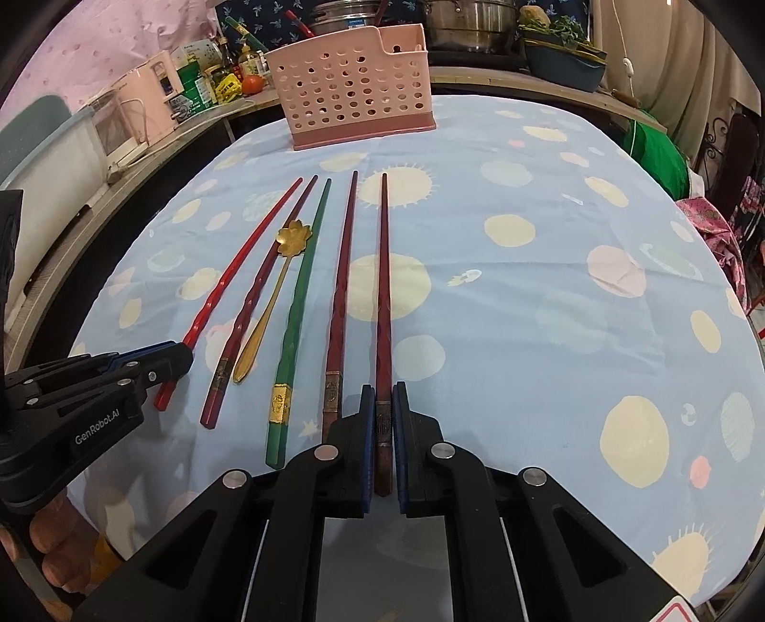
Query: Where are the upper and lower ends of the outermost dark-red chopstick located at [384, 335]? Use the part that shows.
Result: [384, 173] and [383, 496]
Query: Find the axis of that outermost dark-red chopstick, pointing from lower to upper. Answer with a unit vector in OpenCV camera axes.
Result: (0.01, -0.80, 0.60)
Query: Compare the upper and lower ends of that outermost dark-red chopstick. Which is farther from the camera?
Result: the upper end
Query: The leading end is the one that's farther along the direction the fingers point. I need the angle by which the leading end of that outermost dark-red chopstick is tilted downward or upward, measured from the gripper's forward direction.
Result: 40° upward
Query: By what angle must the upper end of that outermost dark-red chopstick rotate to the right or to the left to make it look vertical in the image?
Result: 0°
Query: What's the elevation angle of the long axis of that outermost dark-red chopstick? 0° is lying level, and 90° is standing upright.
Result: 0°
